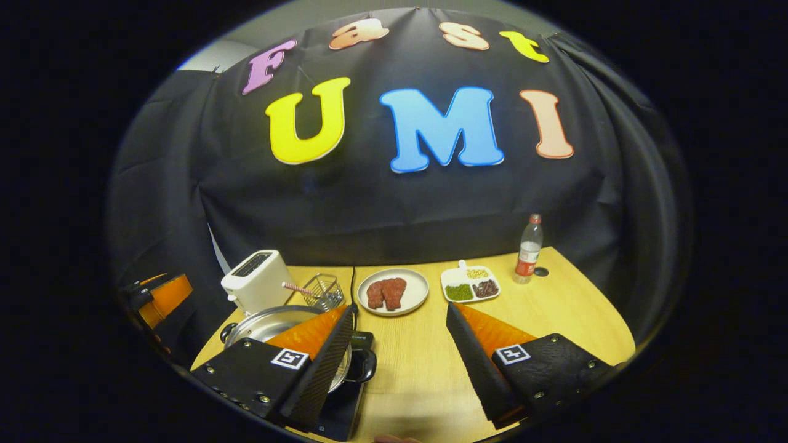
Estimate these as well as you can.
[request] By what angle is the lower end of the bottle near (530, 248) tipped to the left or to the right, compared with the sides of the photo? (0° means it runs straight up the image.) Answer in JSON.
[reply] {"direction": "left", "degrees": 13}
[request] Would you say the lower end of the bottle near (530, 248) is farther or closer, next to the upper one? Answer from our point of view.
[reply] farther
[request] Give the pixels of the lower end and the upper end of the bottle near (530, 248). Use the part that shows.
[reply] (520, 283) and (536, 213)
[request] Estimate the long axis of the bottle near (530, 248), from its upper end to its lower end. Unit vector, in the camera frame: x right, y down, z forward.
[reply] [0.00, 0.98, 0.20]
